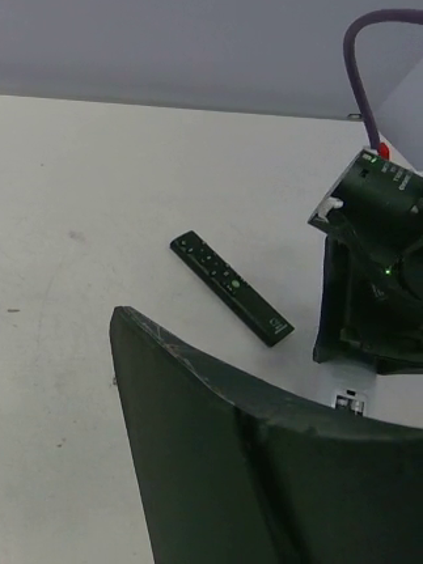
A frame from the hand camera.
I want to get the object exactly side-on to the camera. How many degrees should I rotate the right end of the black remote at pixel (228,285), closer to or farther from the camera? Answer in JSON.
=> {"turn": "farther", "degrees": 7}
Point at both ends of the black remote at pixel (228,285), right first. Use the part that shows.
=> (282,338) and (178,236)
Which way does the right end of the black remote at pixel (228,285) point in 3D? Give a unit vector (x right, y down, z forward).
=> x=0.68, y=0.72, z=-0.15
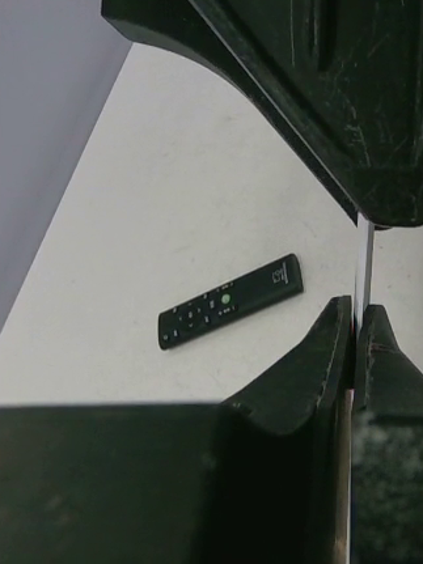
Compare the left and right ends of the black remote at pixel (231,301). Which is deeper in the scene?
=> left
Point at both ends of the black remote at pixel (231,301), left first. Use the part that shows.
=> (155,335) and (302,270)
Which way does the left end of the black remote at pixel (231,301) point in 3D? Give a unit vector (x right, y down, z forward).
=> x=-0.78, y=0.37, z=0.51
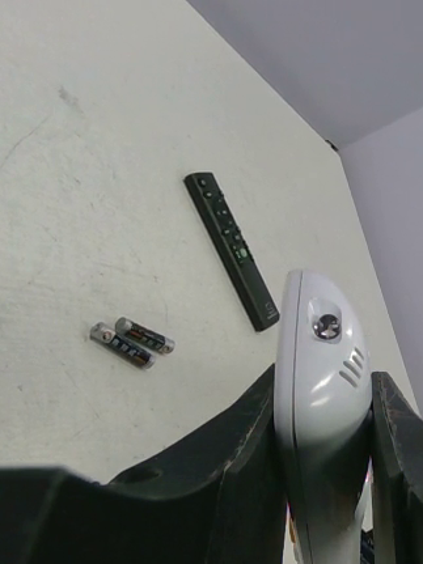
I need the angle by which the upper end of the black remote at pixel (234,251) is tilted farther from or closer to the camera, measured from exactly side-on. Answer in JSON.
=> {"direction": "farther", "degrees": 2}
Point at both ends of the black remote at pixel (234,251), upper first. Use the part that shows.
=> (196,172) and (270,326)
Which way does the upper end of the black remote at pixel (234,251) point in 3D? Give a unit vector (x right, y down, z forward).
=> x=-0.43, y=-0.90, z=0.00
